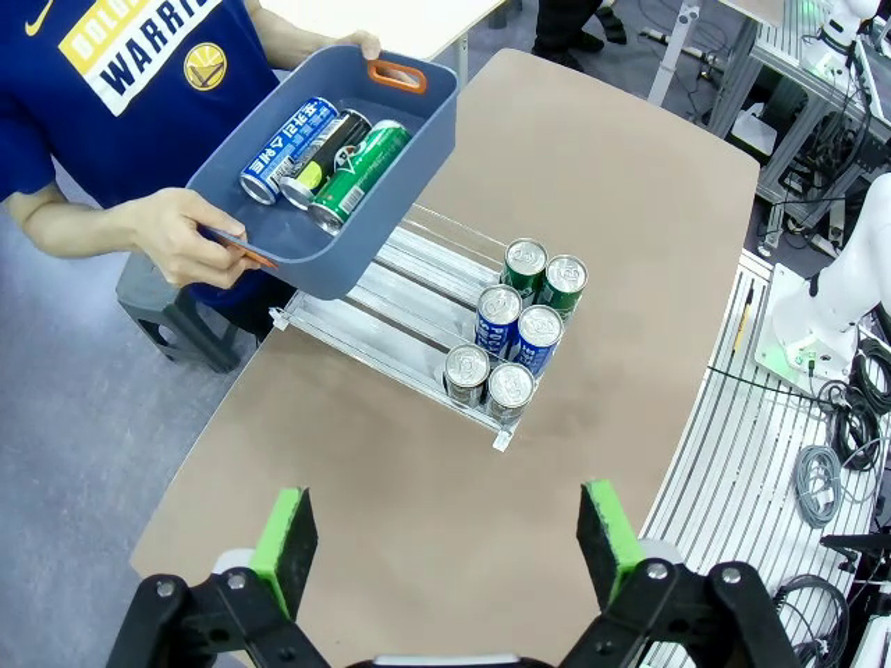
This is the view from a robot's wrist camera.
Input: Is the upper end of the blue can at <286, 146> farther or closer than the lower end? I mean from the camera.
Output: Farther.
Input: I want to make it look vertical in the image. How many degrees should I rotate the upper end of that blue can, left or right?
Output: Turn it 40° left.
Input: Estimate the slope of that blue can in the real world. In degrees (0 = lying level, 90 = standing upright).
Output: 4°.
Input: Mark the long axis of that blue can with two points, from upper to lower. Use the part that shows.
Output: <326, 100> and <247, 194>
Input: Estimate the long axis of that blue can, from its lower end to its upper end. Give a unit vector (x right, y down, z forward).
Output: [0.49, -0.84, 0.25]
